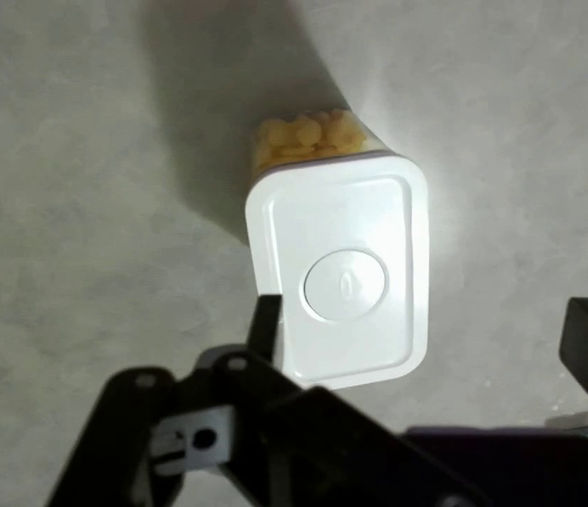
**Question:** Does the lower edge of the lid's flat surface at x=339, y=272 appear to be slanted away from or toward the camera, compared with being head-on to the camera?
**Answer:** Away.

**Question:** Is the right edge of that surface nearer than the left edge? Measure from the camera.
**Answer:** No.

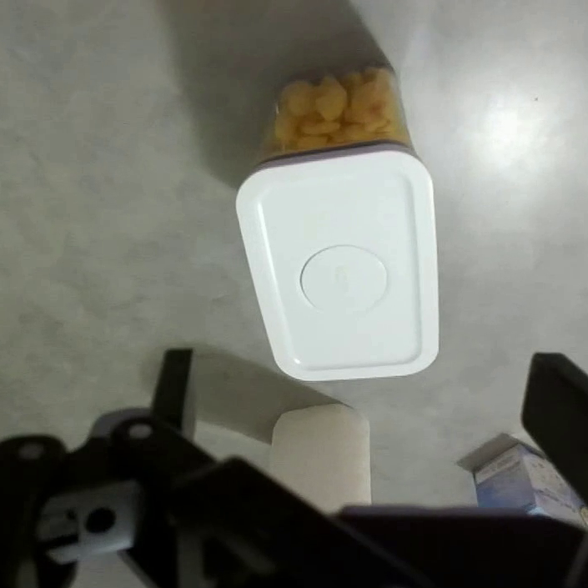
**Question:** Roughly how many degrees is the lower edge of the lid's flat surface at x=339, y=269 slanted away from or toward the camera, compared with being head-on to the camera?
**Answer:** Away by 36 degrees.

